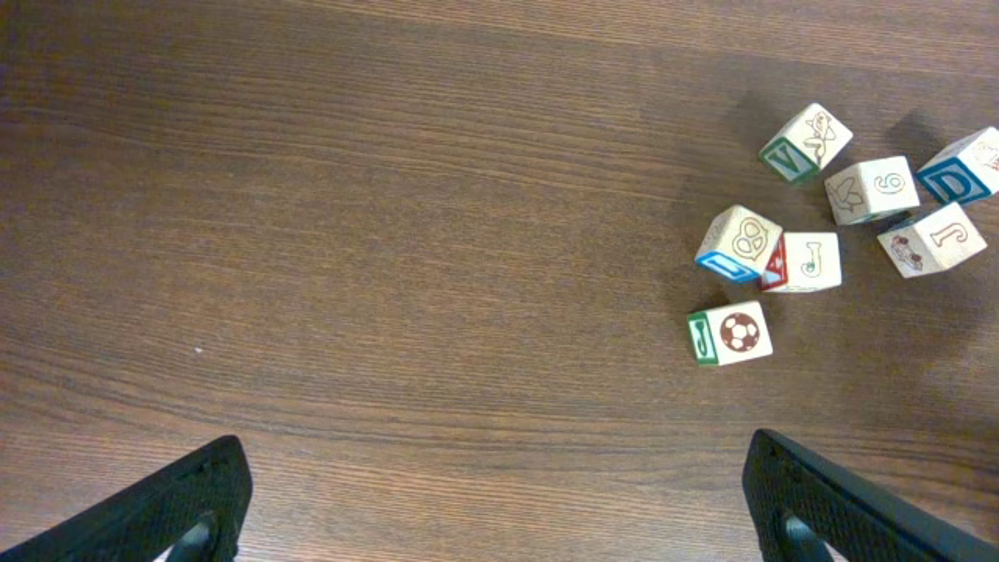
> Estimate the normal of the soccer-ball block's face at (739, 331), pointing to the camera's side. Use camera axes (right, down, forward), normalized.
(0.01, -0.17, -0.99)
